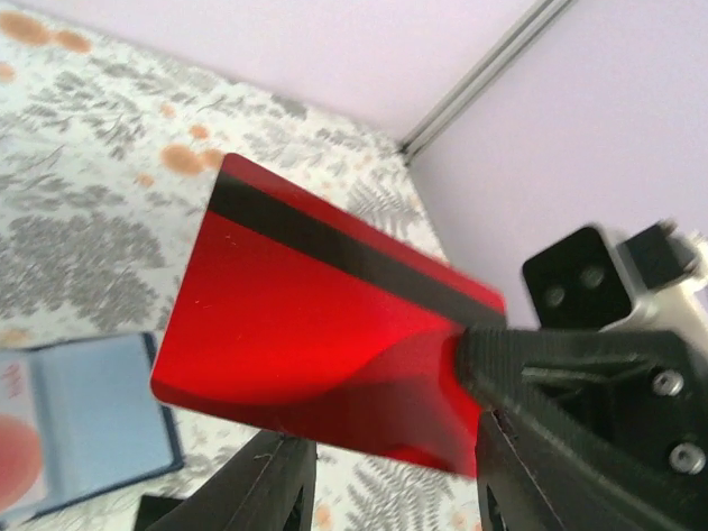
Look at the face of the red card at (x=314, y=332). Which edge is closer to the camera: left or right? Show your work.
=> Normal (right, down, forward): (0.57, -0.37, -0.73)
Result: The left edge.
